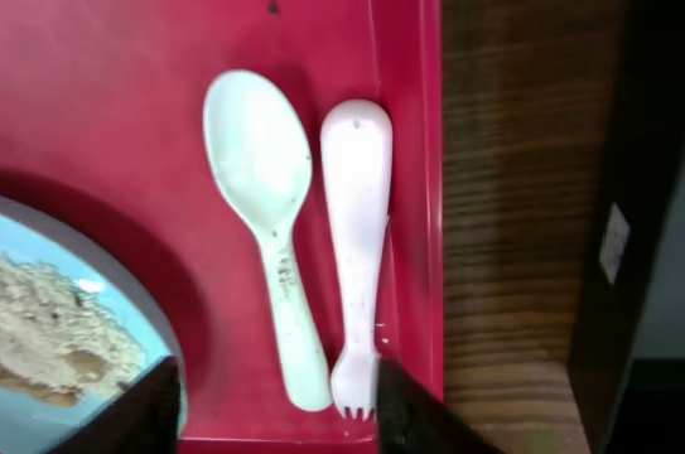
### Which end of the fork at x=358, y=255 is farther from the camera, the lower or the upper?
lower

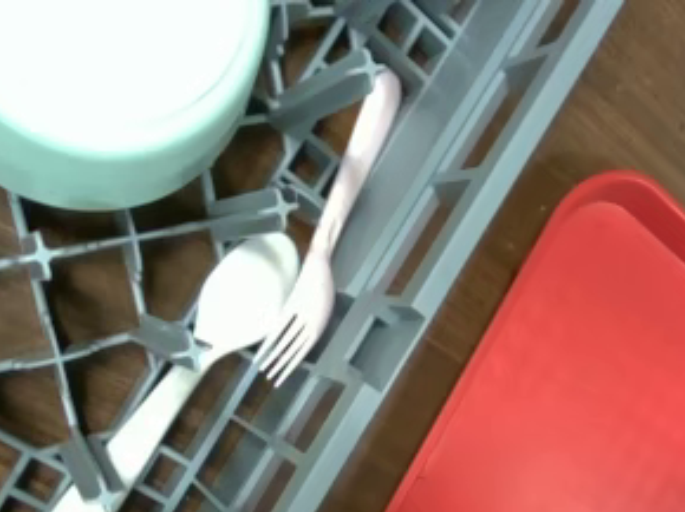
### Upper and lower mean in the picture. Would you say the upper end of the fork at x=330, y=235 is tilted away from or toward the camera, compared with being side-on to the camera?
away

